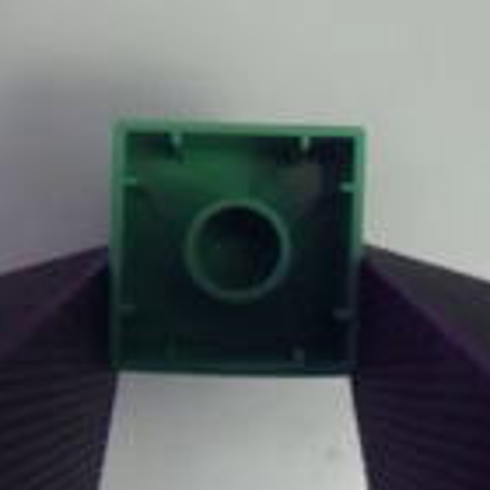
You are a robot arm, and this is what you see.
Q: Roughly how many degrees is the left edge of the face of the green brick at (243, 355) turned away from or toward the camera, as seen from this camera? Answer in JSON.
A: {"direction": "toward", "degrees": 1}
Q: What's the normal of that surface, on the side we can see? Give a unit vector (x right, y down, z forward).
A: x=0.02, y=-0.04, z=-1.00
